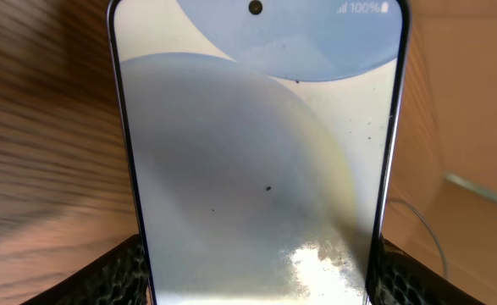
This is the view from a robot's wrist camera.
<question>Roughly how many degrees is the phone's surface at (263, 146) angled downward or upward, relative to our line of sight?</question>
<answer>17° downward.</answer>
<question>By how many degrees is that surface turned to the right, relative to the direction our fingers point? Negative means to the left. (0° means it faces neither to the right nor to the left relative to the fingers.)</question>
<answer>-2</answer>
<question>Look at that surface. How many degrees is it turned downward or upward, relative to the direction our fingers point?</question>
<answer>8° upward.</answer>
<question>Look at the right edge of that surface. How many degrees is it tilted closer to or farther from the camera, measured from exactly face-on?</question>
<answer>2° closer to the camera.</answer>
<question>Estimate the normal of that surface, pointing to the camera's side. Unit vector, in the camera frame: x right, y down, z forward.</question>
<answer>(-0.09, 0.31, -0.95)</answer>
